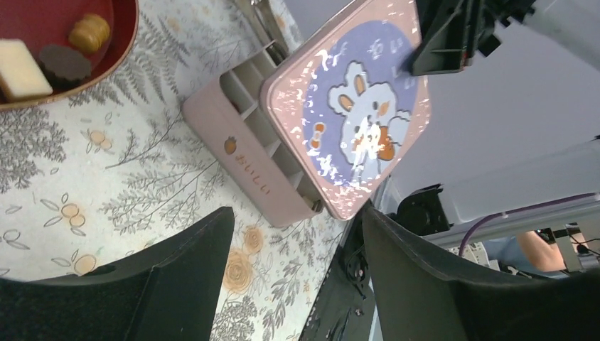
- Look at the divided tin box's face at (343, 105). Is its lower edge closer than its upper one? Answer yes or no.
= no
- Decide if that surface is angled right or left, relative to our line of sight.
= right
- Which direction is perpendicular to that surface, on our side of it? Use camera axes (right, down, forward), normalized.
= [0.60, 0.29, -0.75]
